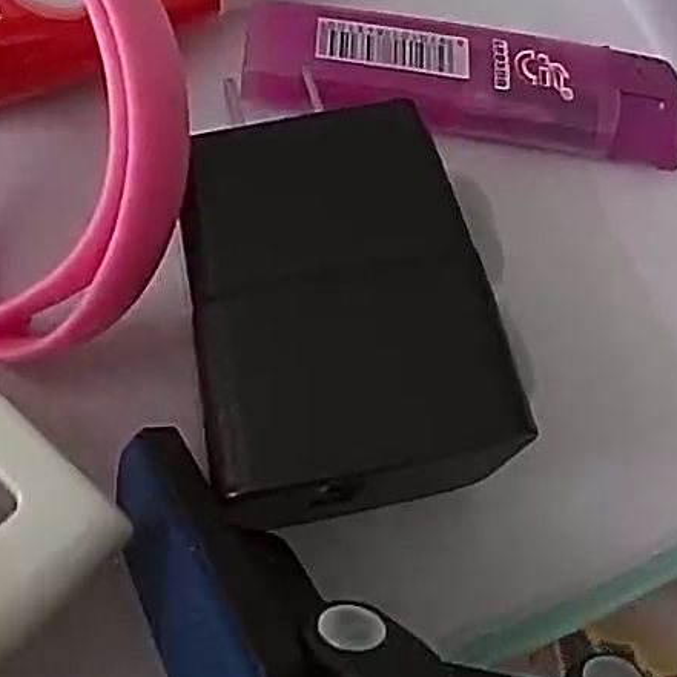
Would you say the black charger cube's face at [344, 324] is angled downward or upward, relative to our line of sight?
Upward
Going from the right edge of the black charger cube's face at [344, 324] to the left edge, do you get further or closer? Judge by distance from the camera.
Closer
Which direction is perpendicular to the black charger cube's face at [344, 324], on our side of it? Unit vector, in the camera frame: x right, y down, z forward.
(0.14, -0.36, -0.92)
